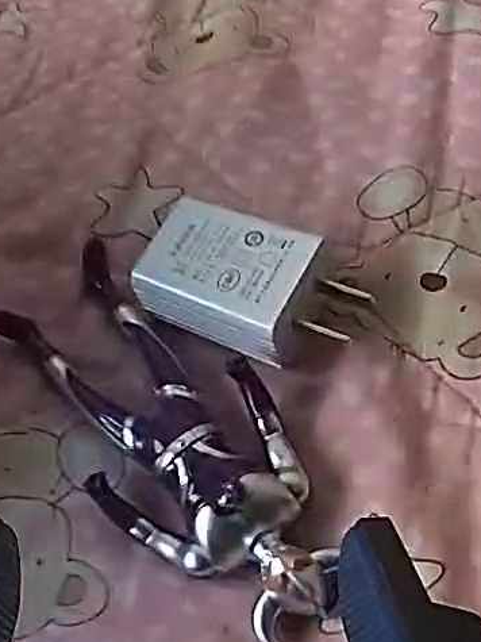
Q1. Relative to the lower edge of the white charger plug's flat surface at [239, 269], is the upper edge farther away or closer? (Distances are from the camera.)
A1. farther away

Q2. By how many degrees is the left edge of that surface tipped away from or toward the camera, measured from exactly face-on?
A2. 16 deg away from the camera

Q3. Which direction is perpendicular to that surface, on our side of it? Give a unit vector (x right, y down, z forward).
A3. (-0.22, -0.51, -0.83)

